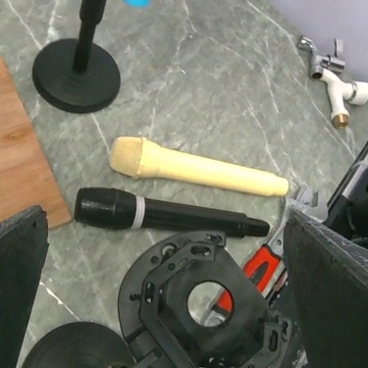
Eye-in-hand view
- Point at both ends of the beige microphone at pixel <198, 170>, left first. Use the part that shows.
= <110, 151> and <288, 189>
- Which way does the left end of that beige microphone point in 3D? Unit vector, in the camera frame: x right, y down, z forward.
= (-0.90, -0.18, -0.39)
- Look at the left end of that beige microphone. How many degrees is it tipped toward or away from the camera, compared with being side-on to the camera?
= 26 degrees toward the camera
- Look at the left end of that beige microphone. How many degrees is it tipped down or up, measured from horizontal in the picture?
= 12 degrees up
